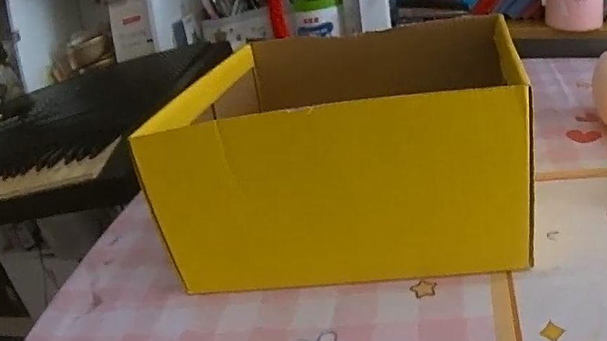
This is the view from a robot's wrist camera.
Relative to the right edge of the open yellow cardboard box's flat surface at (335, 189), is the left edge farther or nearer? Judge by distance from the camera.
farther
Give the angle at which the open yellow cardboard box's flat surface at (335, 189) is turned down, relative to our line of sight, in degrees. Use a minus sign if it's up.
31
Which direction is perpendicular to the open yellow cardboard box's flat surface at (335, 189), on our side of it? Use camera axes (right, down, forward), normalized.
x=-0.26, y=0.47, z=-0.84
